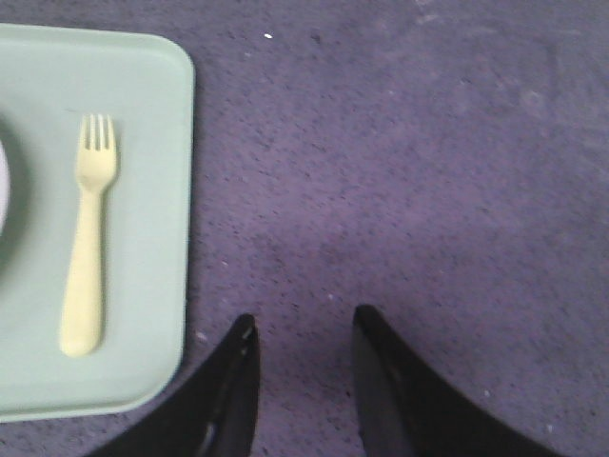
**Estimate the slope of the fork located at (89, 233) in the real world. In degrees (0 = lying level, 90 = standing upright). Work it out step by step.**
Ends: upper (101, 114); lower (77, 356)
Axis, lower to upper (right, down, forward): (-0.08, -0.93, 0.36)
Up: (0.19, -0.36, -0.91)
Result: 0°.

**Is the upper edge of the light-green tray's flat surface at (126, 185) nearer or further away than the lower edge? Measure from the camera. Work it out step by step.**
Normal (right, down, forward): (0.18, -0.35, -0.92)
Result: Further away.

